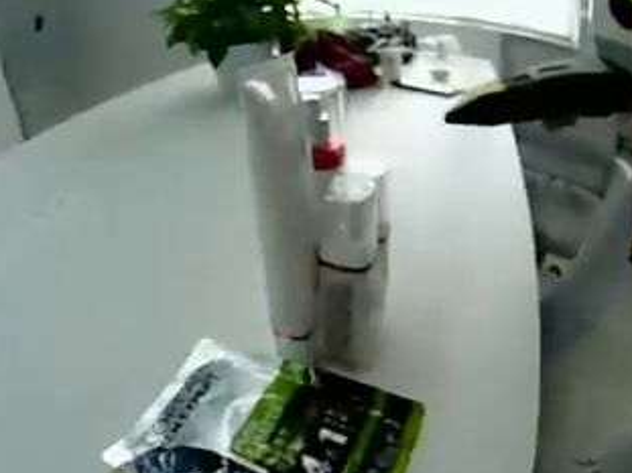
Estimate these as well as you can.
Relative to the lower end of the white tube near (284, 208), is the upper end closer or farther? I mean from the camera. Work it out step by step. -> Ends: upper (267, 57); lower (296, 361)
Axis, lower to upper (right, down, forward): [-0.03, -0.86, -0.51]
Result: Closer
